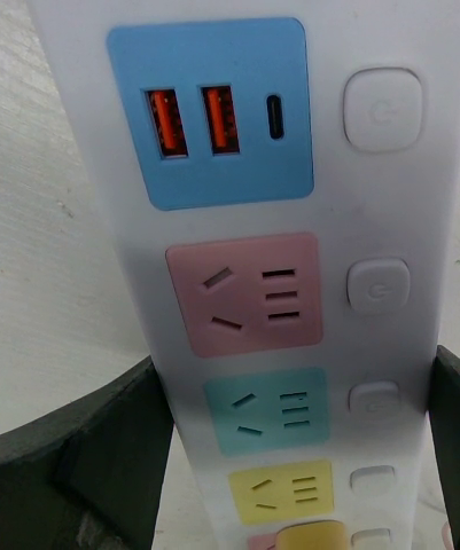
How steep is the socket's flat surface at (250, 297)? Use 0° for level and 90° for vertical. 1°
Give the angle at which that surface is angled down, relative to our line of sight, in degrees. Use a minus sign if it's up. 35
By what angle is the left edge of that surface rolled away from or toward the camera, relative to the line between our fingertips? Toward the camera by 6°
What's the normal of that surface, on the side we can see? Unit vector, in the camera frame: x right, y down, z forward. x=-0.08, y=0.53, z=-0.85
